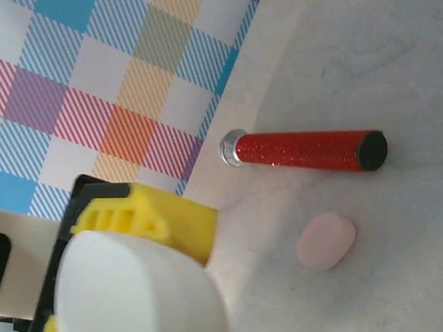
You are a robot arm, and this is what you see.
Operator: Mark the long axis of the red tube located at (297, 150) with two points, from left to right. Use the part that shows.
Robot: (221, 148) and (387, 152)
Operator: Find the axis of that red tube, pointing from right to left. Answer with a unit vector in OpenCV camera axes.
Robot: (-0.56, -0.07, 0.82)
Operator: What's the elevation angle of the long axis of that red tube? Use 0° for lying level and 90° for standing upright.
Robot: 2 deg.
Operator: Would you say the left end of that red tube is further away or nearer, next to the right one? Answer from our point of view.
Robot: Further away.
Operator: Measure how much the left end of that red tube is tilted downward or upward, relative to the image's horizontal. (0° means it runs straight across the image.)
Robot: Upward by 2 deg.
